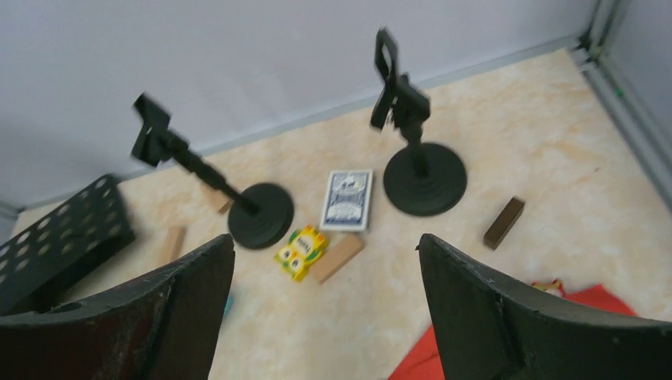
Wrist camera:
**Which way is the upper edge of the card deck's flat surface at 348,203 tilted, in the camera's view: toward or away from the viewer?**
away

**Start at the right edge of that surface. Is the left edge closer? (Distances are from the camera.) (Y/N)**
N

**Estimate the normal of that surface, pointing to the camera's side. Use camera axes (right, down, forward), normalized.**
[-0.34, -0.46, -0.82]

